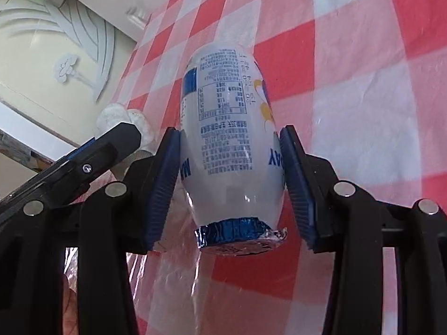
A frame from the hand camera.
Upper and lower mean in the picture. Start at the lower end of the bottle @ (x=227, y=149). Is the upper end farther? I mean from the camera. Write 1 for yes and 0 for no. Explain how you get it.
Ends: upper (x=220, y=42); lower (x=234, y=255)
Axis, lower to upper (right, down, forward): [-0.05, -0.94, 0.33]
Result: 1
